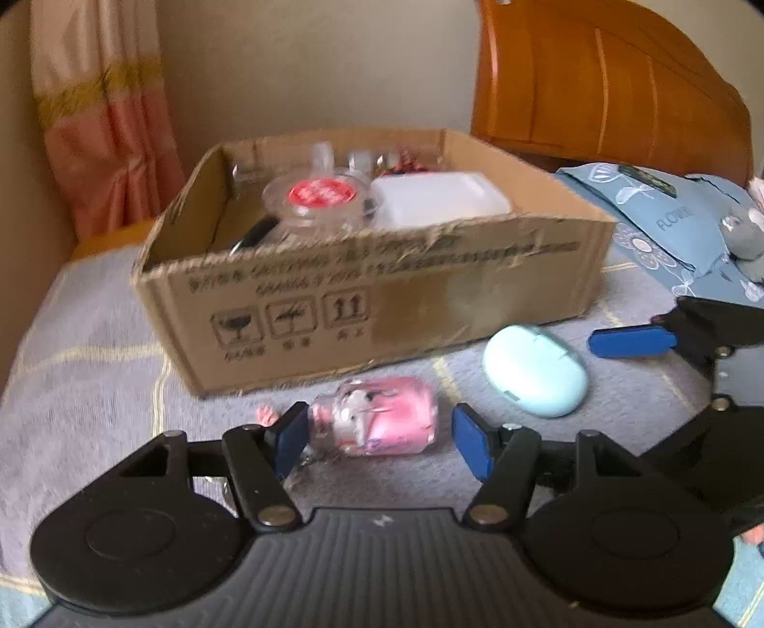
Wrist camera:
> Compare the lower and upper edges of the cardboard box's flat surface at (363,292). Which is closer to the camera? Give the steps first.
Normal (right, down, forward): (0.29, 0.62, -0.73)
Result: the upper edge
